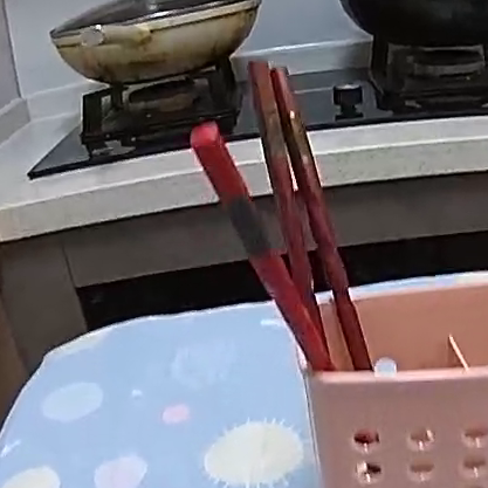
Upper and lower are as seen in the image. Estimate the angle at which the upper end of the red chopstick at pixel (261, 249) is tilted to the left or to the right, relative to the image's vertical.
28° left.

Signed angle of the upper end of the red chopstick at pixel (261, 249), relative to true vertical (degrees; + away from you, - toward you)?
-18

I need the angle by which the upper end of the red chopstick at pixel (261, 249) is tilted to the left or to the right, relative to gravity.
16° left.

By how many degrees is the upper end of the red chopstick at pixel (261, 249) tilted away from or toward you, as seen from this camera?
40° toward.

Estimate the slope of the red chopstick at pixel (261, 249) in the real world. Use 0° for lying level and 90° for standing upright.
67°.

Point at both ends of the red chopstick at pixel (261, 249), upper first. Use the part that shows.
(196, 126) and (326, 371)

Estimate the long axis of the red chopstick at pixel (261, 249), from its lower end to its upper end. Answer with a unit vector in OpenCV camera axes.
[-0.39, -0.69, -0.61]

